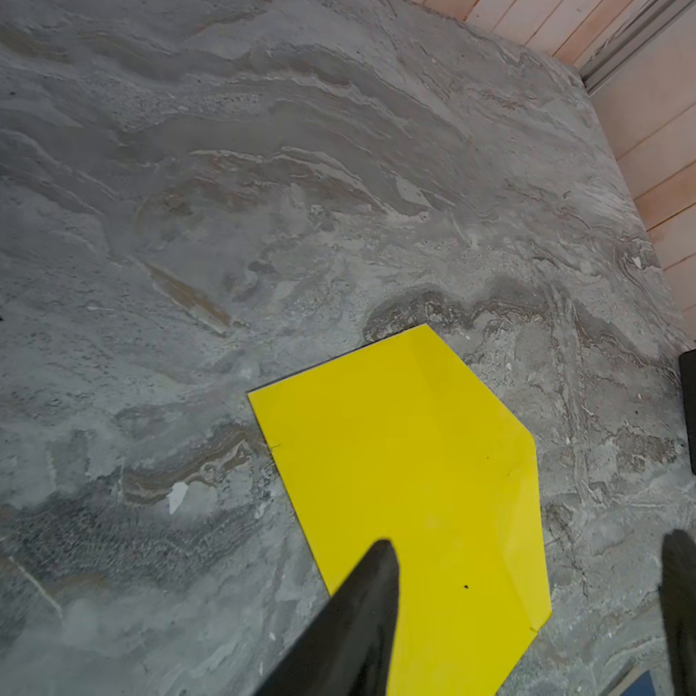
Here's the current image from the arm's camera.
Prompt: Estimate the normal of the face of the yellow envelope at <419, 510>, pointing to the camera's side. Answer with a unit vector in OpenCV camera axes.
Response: (0.39, -0.30, -0.87)

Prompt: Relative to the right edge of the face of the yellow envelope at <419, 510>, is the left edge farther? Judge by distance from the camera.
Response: no

